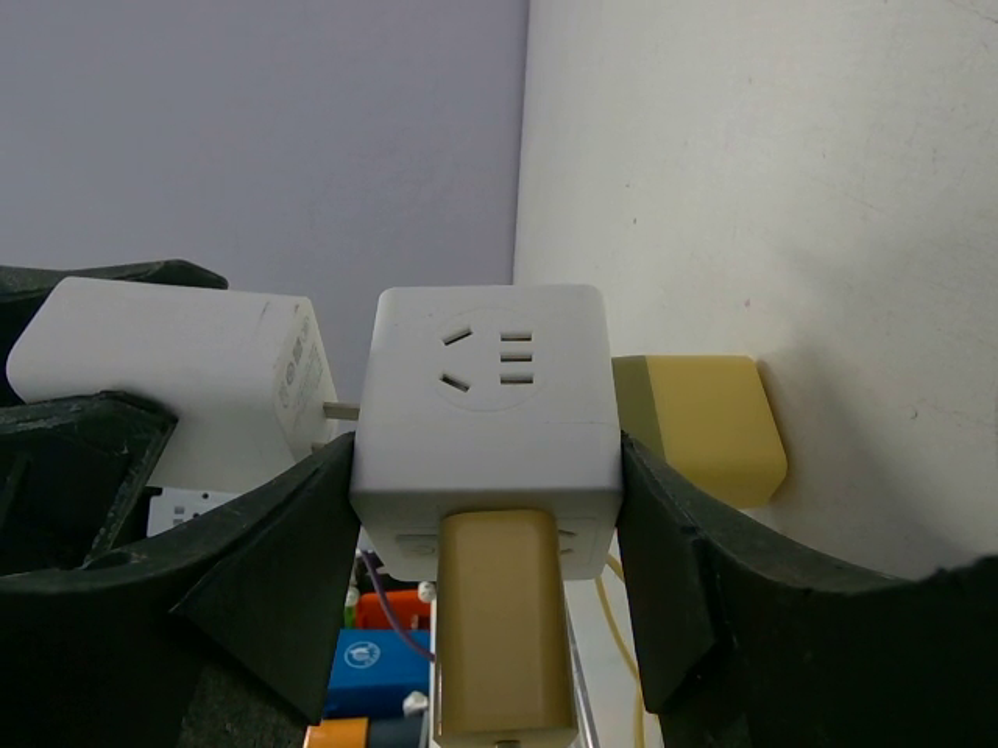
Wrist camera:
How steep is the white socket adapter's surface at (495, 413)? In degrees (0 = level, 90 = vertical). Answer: 86 degrees
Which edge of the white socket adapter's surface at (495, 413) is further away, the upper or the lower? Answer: The upper edge
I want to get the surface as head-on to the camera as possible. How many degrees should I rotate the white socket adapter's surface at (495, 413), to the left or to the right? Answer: 0 degrees
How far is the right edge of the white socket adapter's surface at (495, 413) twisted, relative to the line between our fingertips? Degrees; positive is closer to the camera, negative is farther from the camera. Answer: -2
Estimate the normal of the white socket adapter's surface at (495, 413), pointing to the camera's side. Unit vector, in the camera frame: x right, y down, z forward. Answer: [0.00, -0.58, -0.82]
